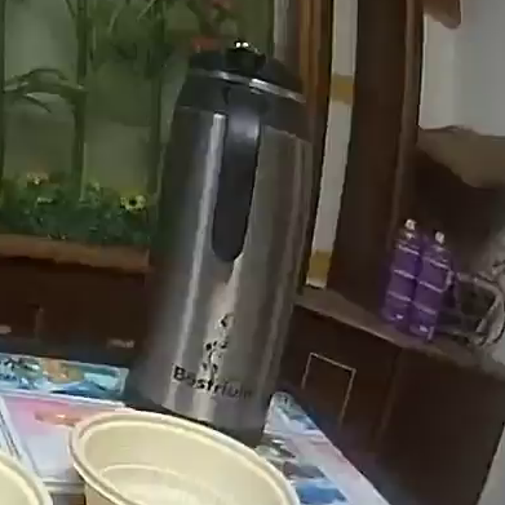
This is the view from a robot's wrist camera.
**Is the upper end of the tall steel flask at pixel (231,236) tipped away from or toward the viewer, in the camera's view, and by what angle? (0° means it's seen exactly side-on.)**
6 deg toward the viewer

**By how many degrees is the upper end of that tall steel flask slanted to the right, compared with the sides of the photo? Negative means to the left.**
9

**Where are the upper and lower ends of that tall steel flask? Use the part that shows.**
(252,46) and (192,425)

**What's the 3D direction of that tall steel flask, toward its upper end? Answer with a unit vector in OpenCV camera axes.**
x=0.24, y=-0.97, z=-0.11

